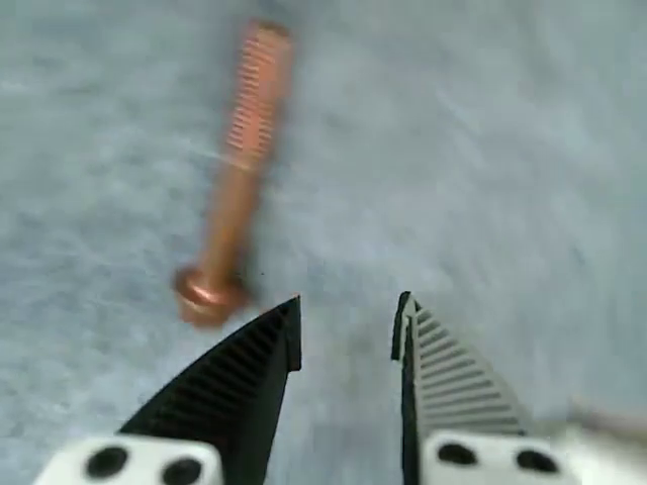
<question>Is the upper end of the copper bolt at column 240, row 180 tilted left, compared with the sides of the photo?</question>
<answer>No.</answer>
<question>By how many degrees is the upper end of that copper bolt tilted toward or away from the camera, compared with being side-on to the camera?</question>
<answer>26 degrees toward the camera.</answer>
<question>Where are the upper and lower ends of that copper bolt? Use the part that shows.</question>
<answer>column 278, row 24 and column 203, row 327</answer>
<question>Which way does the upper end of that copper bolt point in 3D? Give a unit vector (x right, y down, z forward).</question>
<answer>(0.31, -0.83, -0.46)</answer>
